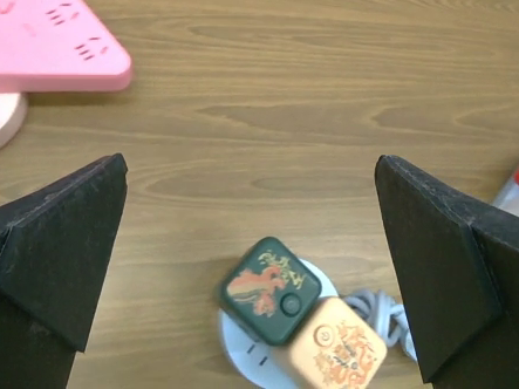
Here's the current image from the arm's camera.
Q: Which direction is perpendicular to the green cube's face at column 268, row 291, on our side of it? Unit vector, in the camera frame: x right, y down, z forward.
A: [0.23, -0.22, -0.95]
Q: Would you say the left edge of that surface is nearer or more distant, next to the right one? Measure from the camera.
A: nearer
